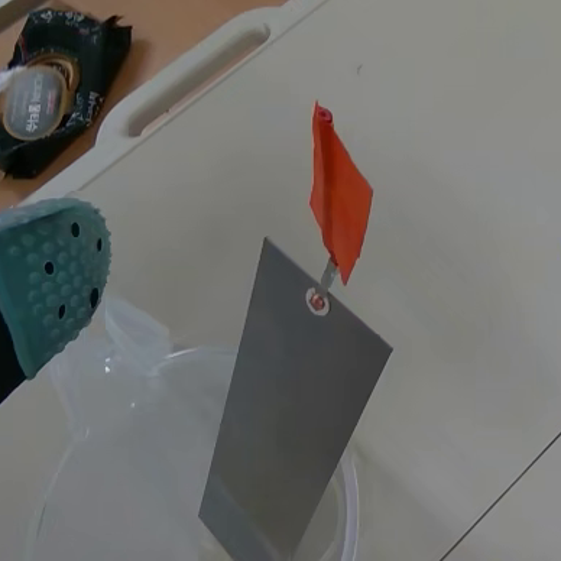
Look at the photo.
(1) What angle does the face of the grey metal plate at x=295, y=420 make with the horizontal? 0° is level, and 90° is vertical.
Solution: 51 degrees
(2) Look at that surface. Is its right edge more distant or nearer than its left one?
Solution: Nearer
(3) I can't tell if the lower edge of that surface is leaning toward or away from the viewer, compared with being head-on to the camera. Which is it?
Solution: Away
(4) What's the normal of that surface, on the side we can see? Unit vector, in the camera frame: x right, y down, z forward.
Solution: x=-0.67, y=0.42, z=-0.61
